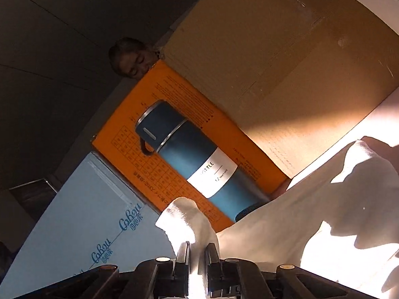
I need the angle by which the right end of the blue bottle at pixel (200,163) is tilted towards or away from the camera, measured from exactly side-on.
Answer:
2° away
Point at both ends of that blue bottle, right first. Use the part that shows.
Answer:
(257,213) and (143,113)
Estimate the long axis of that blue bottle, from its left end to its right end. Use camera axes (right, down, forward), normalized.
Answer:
[0.75, 0.66, -0.01]
